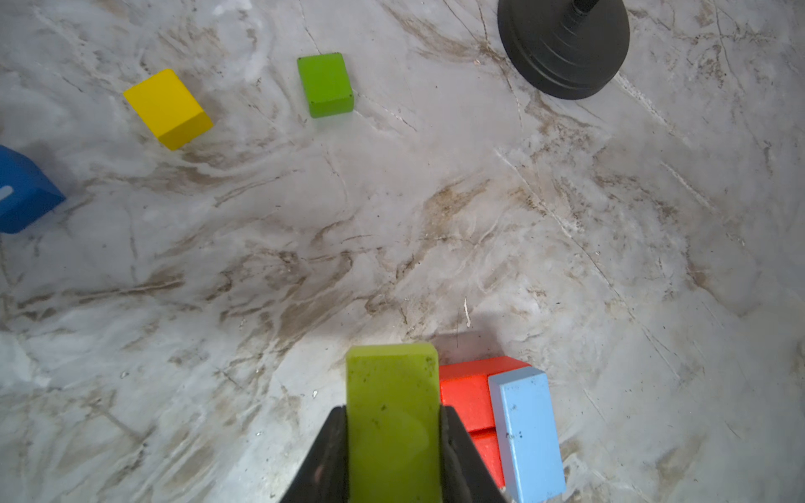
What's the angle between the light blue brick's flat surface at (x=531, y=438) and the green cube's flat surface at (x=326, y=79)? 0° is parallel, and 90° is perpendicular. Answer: 1°
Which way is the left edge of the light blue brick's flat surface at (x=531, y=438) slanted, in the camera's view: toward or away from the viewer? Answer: toward
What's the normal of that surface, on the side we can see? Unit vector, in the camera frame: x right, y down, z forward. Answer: [0.21, -0.13, -0.97]
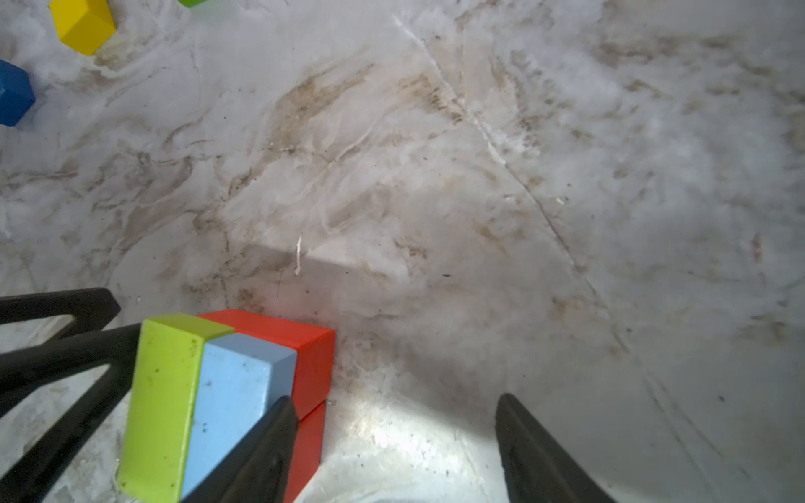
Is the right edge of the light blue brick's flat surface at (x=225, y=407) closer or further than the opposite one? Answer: closer
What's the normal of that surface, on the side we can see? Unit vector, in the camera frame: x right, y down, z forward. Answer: [-0.24, -0.04, -0.97]
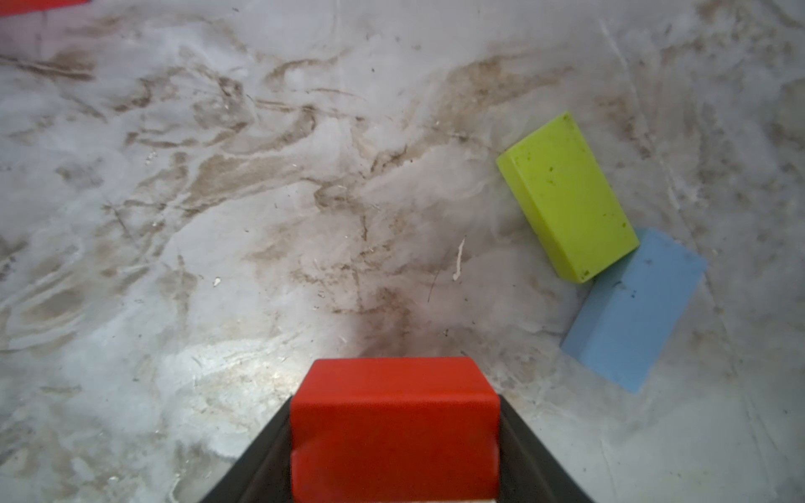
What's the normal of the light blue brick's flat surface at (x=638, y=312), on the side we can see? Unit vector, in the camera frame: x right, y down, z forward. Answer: [0.03, 0.05, -1.00]
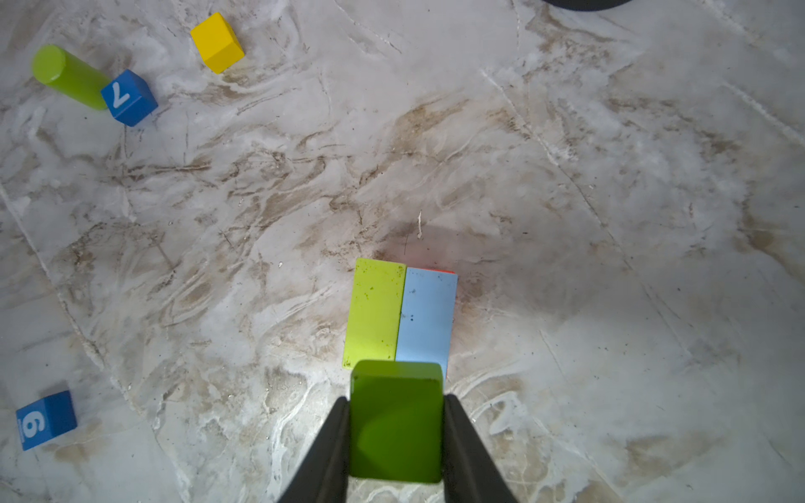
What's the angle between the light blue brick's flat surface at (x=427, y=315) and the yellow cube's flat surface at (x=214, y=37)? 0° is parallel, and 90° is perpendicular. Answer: 0°
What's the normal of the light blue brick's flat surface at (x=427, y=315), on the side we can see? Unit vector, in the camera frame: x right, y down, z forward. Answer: [-0.11, -0.07, -0.99]
